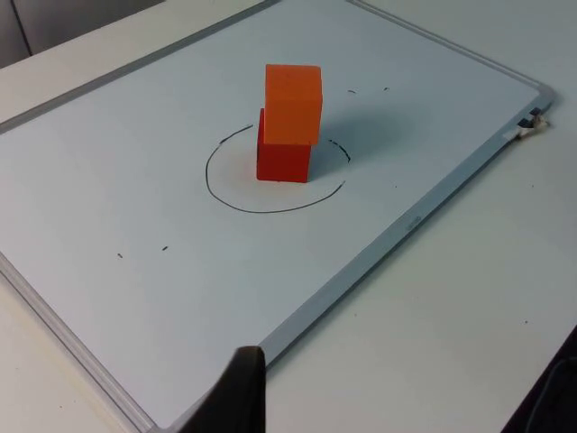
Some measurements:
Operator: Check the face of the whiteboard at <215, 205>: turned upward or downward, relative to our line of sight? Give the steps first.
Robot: Normal (right, down, forward): (0.03, -0.67, -0.74)
Result: up
